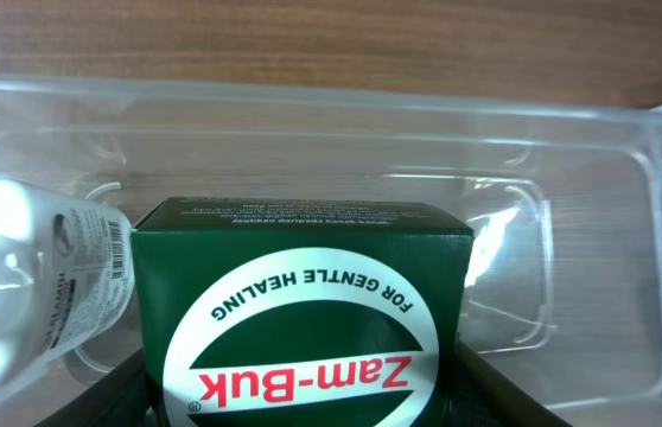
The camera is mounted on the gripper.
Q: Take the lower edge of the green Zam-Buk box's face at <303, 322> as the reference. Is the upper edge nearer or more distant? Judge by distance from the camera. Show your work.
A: Normal (right, down, forward): [0.20, 0.23, -0.95]
Result: Nearer
